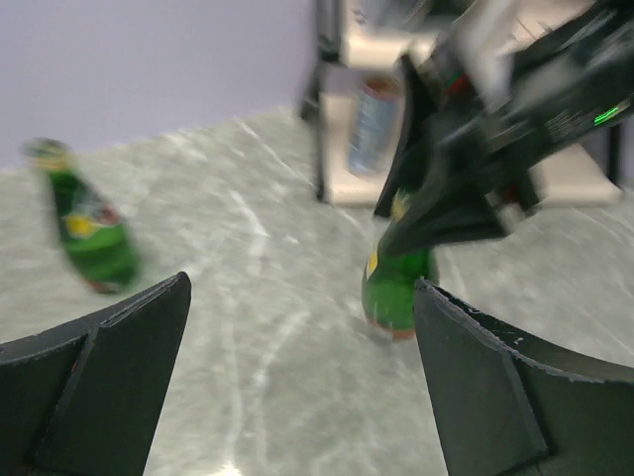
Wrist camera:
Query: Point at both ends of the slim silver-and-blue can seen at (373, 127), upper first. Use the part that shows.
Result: (384, 74) and (363, 176)
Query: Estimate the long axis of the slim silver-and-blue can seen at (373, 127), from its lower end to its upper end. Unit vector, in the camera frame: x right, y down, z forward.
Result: [0.07, -0.65, -0.76]
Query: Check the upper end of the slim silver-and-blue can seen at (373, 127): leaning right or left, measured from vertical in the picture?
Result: Right.
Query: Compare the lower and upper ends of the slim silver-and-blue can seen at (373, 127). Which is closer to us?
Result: The upper end.
